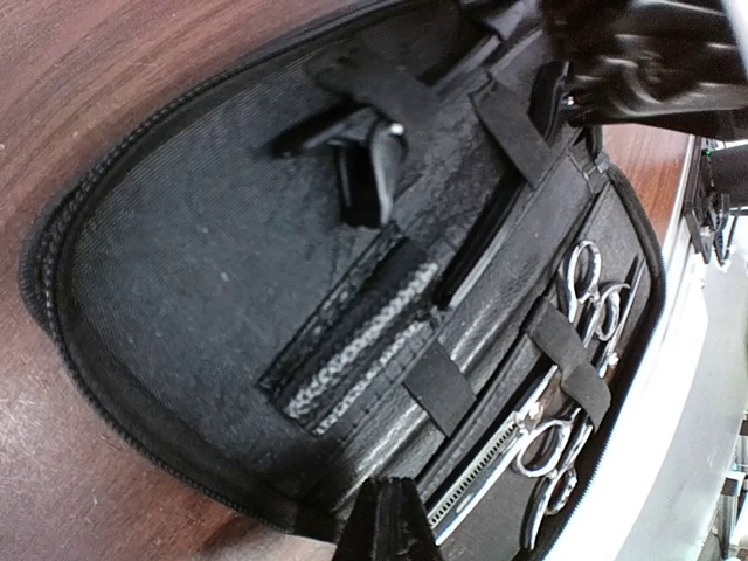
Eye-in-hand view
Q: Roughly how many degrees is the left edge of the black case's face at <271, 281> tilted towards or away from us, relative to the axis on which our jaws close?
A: Towards by 29°.
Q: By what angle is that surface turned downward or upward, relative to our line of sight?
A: Down by 1°.
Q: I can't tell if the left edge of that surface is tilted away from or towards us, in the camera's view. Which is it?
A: Towards.
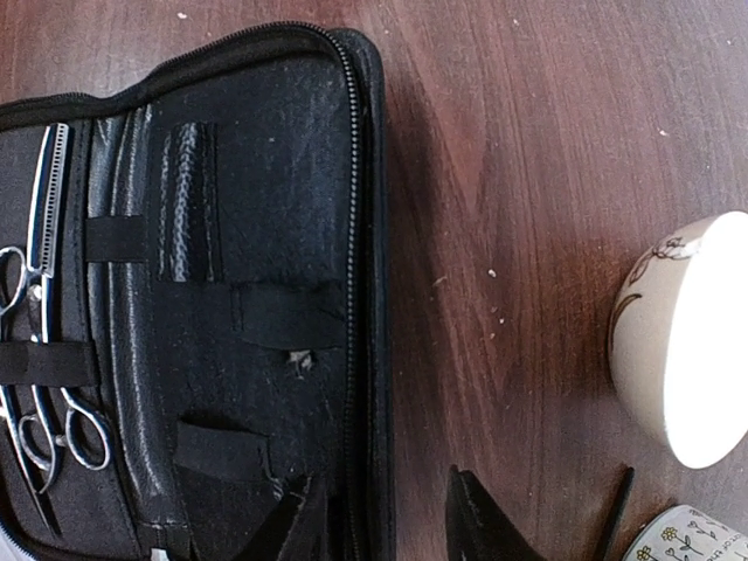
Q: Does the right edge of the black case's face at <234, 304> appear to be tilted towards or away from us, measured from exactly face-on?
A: Towards.
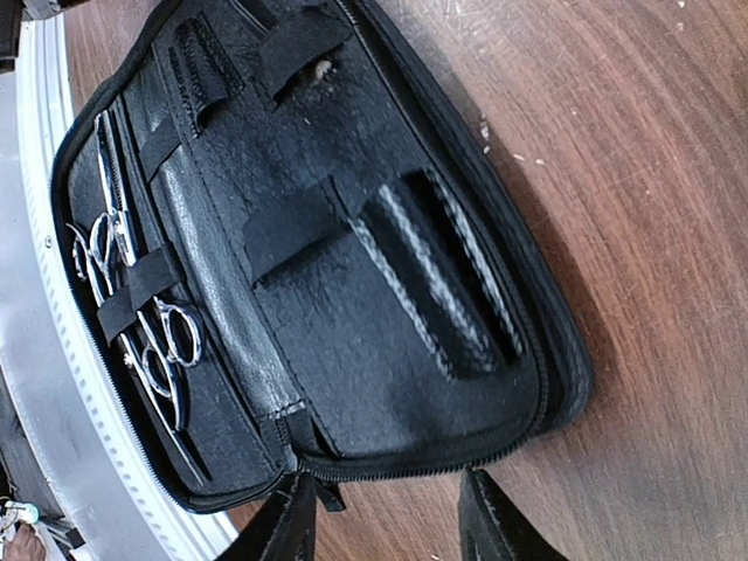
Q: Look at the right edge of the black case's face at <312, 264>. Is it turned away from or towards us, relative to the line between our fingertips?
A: Towards.
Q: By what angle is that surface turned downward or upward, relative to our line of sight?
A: Down by 9°.
